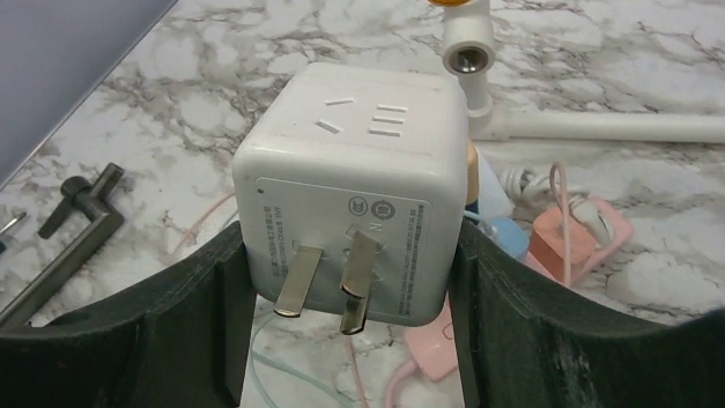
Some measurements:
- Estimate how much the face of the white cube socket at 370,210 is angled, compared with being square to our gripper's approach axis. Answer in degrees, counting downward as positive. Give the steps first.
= Normal (right, down, forward): (-0.17, 0.57, -0.81)
Fingers: (0.01, -0.81, 0.59)
Result: -19
